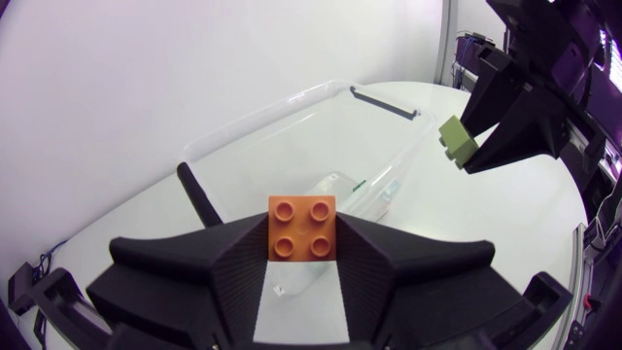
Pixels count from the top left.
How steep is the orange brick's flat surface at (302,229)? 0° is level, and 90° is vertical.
35°
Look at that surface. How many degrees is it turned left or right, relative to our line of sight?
Right by 1°
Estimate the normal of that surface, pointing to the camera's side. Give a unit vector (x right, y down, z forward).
(0.05, -0.21, -0.98)
